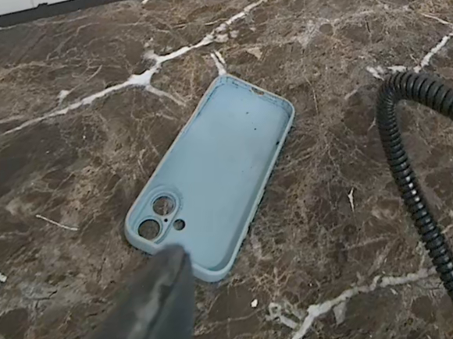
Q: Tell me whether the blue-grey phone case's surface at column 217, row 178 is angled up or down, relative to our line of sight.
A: up
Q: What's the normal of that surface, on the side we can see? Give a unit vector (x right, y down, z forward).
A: (0.12, -0.56, -0.82)
